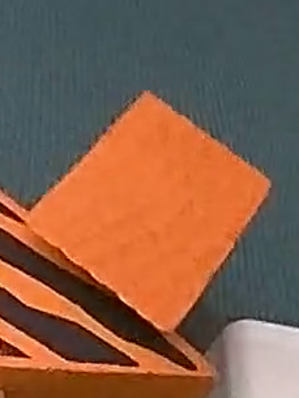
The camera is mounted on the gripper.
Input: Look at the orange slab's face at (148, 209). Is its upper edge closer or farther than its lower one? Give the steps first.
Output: Normal (right, down, forward): x=0.33, y=-0.56, z=-0.76
Result: Farther.
